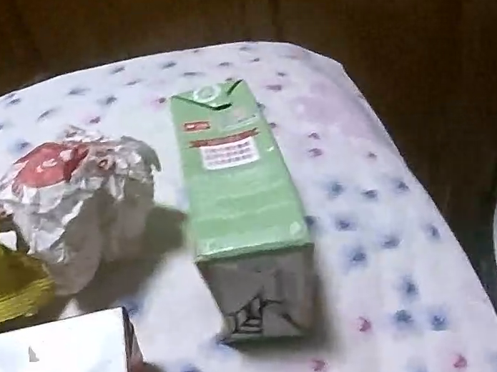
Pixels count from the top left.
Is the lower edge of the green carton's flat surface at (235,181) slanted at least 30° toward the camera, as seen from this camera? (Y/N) Y
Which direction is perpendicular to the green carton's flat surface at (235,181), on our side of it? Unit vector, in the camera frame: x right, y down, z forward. x=-0.10, y=-0.74, z=-0.67
